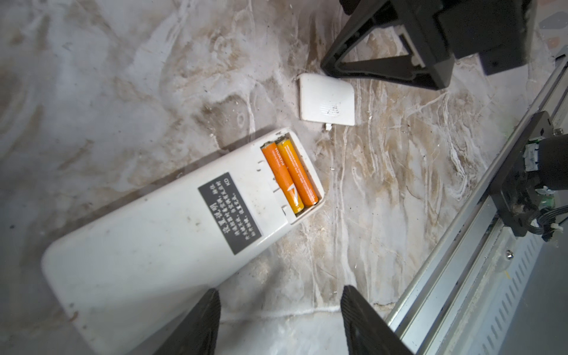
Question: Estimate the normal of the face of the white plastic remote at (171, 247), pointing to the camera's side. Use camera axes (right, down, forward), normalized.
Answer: x=0.37, y=-0.15, z=-0.92

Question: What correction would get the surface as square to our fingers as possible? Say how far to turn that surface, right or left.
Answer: turn it left by 24 degrees

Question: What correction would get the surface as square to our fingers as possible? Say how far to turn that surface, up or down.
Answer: turn it down by 33 degrees

